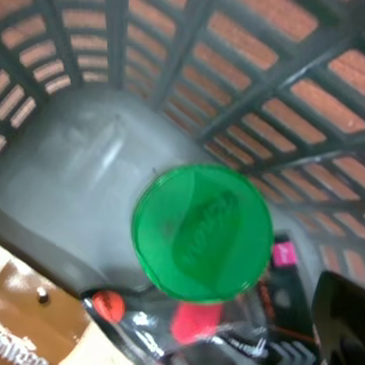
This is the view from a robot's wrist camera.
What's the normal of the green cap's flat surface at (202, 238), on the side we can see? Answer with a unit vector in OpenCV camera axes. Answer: x=0.09, y=0.01, z=-1.00
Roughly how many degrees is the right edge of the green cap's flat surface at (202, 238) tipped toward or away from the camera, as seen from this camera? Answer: 8° away from the camera
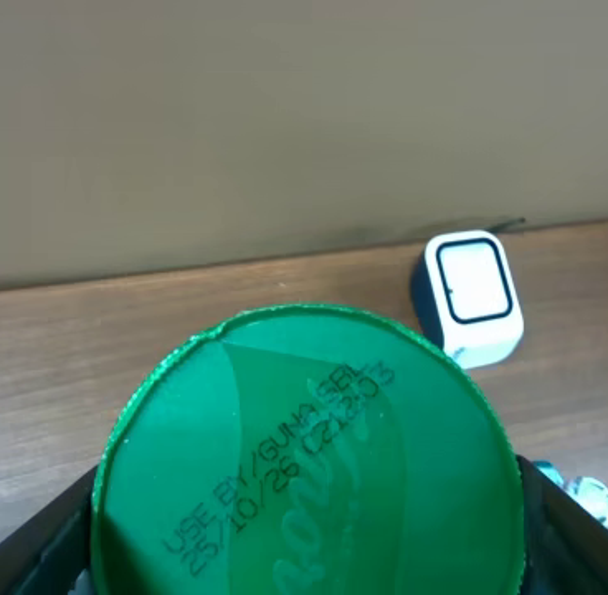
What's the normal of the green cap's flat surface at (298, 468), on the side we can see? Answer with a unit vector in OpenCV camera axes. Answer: x=0.02, y=-0.11, z=-0.99
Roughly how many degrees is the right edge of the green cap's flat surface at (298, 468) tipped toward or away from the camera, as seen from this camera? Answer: 1° away from the camera
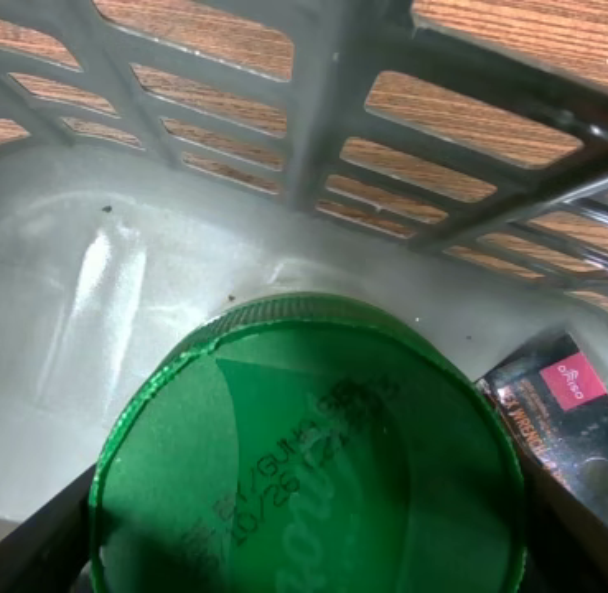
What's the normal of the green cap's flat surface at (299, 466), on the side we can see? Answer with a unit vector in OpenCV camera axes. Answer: x=0.01, y=0.01, z=-1.00
